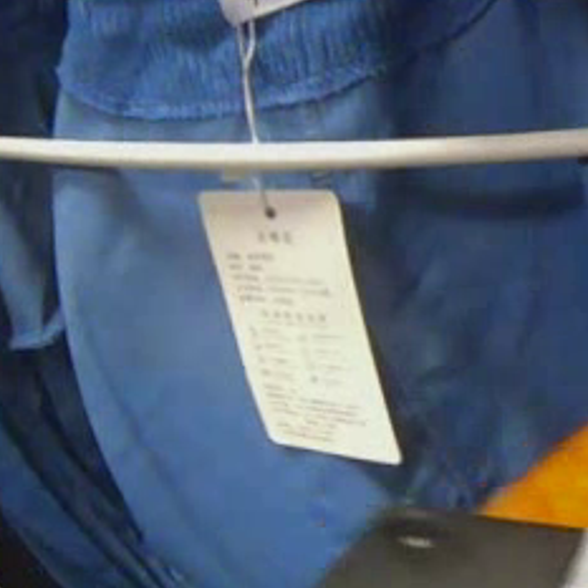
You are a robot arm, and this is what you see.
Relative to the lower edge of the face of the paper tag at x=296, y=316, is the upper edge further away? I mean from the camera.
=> No
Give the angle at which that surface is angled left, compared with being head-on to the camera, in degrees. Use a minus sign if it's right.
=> 36
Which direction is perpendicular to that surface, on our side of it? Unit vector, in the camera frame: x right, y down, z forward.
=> (-0.56, 0.29, -0.78)
